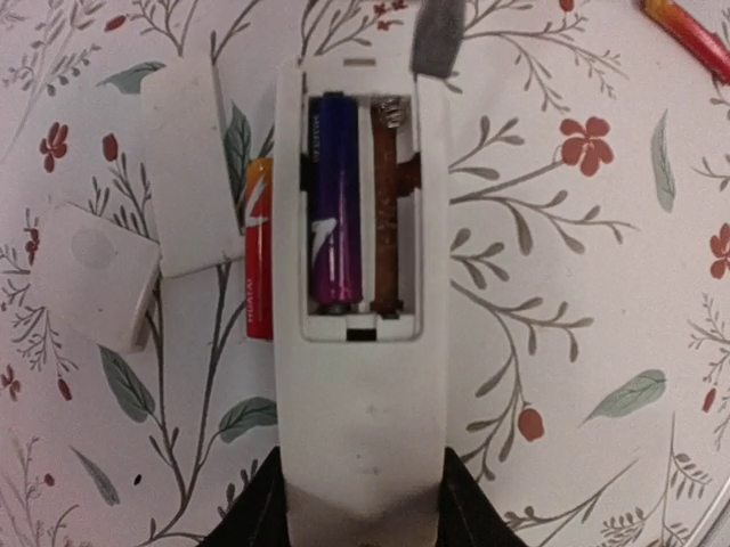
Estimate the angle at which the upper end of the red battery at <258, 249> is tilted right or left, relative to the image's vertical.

0 degrees

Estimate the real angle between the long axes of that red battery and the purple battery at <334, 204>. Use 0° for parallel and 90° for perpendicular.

2 degrees

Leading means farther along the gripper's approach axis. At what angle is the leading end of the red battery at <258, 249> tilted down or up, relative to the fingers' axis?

Up by 67 degrees

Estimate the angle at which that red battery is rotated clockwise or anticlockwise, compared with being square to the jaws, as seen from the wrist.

0 degrees

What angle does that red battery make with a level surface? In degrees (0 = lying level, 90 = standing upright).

1 degree

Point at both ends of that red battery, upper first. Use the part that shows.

<260, 158> and <260, 339>

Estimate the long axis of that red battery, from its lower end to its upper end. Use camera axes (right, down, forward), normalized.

[0.00, -1.00, -0.05]

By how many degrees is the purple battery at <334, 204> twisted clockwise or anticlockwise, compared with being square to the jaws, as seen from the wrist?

0 degrees

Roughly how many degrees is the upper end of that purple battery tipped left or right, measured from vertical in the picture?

0 degrees

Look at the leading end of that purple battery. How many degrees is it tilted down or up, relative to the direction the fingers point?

Up by 64 degrees

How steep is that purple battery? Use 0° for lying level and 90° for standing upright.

2 degrees

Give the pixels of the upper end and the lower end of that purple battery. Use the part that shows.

<336, 93> and <334, 314>

